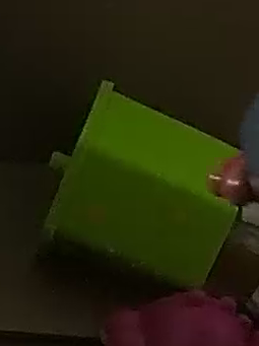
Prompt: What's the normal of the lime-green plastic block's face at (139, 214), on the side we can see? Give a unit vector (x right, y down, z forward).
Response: [-0.03, 0.27, -0.96]

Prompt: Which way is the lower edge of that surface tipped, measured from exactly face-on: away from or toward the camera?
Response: away from the camera

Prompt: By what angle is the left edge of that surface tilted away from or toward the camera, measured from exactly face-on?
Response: away from the camera by 1°

